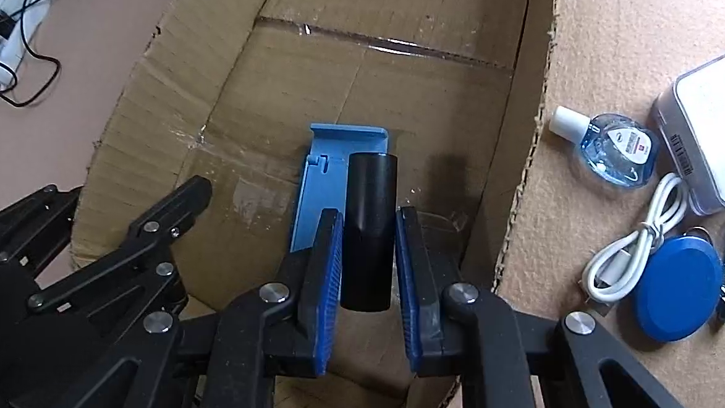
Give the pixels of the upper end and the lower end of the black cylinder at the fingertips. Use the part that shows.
(373, 153) and (365, 311)

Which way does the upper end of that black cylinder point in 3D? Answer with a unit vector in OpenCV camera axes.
(0.05, -1.00, 0.01)

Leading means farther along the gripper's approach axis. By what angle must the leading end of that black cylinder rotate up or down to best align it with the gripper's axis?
turn it down by 62 deg

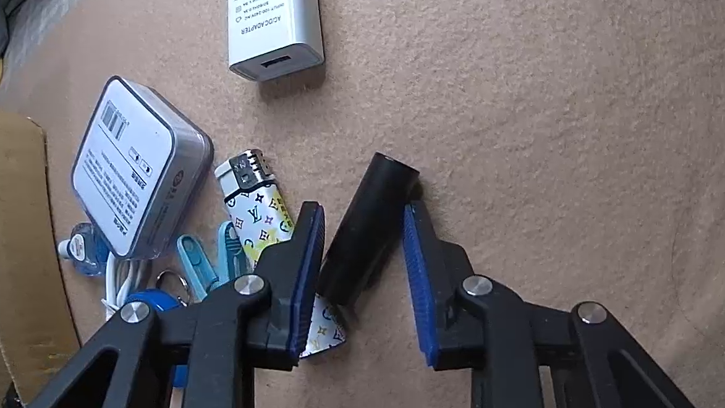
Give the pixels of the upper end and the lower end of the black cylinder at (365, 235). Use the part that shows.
(398, 160) and (330, 309)

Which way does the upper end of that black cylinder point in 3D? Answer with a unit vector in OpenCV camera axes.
(0.39, -0.90, -0.17)

